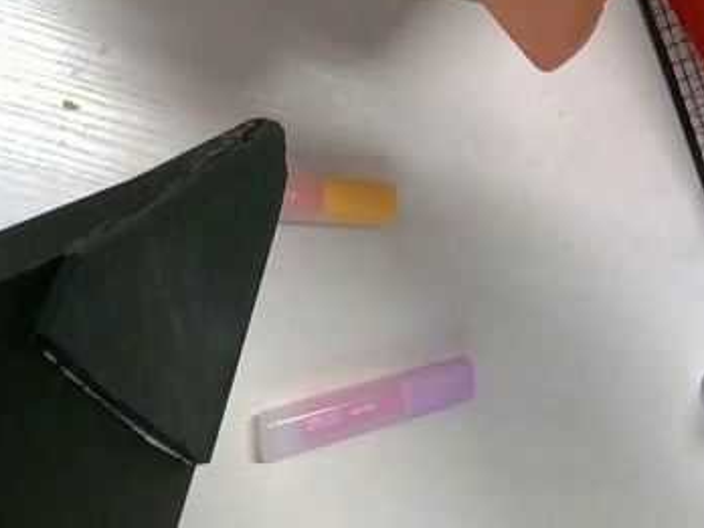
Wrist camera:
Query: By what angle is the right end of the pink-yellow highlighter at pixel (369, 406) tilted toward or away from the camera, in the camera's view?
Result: away from the camera by 23 degrees
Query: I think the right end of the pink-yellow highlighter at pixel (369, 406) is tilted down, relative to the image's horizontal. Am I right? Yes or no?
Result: no
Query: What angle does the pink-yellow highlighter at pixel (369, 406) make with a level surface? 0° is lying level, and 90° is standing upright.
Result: 4 degrees
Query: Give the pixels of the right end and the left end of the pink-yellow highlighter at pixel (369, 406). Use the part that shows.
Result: (474, 375) and (256, 439)
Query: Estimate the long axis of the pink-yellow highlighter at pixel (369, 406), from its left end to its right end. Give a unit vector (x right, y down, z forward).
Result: [0.91, -0.14, 0.38]
